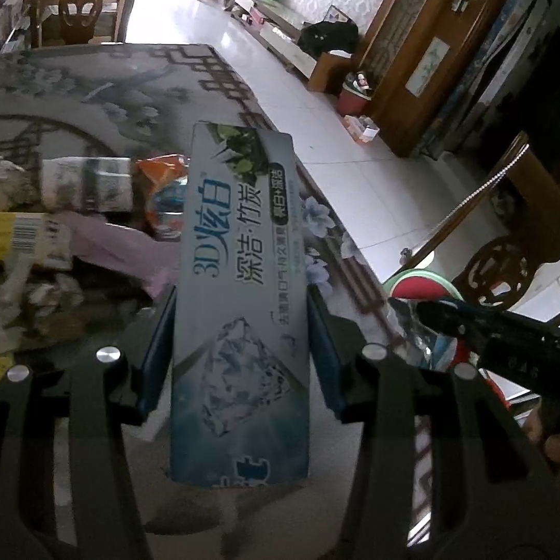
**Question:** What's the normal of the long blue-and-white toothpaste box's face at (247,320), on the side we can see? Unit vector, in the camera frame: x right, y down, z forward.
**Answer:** x=0.36, y=-0.31, z=-0.88

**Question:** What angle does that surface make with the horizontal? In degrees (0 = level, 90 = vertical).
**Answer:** 10°

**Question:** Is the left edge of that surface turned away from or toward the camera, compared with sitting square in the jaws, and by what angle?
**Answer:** toward by 14°

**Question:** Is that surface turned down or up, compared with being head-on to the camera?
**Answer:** up

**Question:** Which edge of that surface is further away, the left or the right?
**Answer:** right

